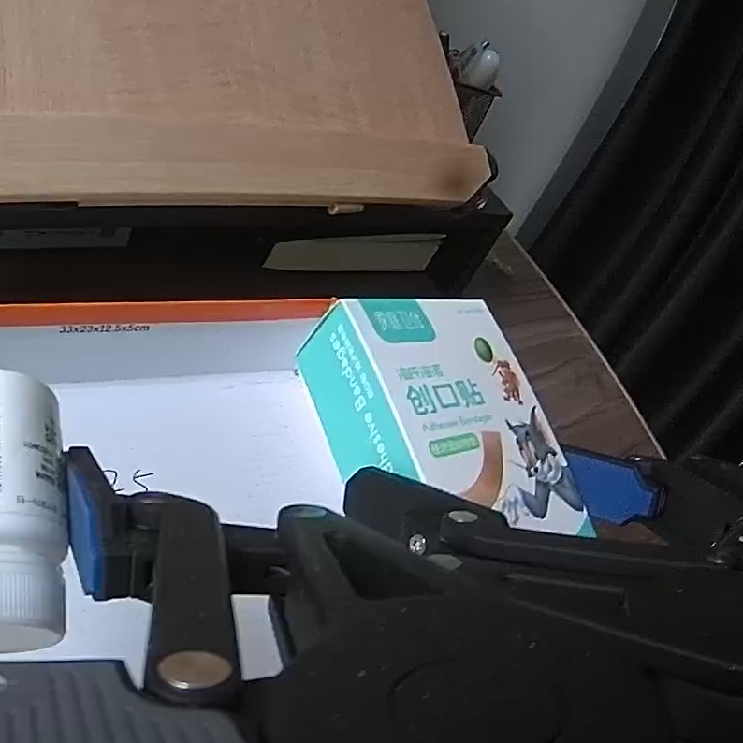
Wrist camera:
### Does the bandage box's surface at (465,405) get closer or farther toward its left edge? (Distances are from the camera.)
closer

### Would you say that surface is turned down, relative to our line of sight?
no

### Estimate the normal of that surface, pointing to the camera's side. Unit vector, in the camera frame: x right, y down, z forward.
[0.53, -0.56, -0.64]

